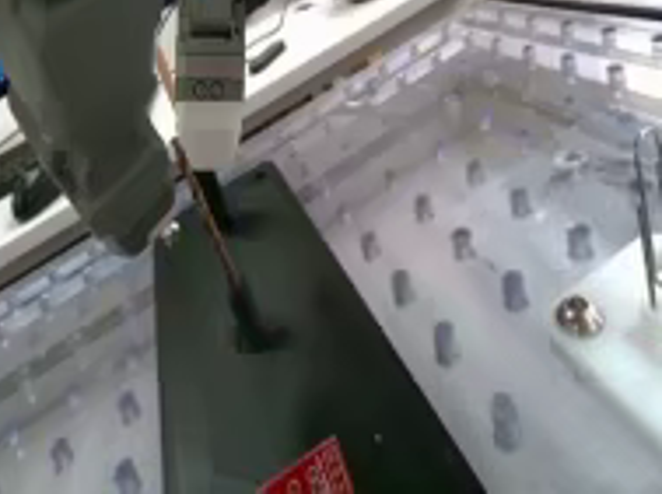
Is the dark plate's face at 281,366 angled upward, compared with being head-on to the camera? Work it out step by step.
Normal (right, down, forward): [-0.31, -0.79, -0.52]
Result: Yes
